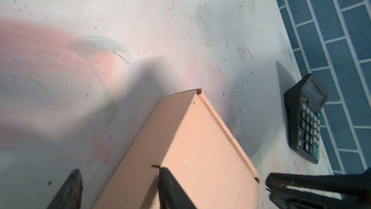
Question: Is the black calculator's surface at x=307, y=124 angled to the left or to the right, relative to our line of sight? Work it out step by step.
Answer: Normal (right, down, forward): x=0.75, y=0.02, z=-0.66
Result: Right

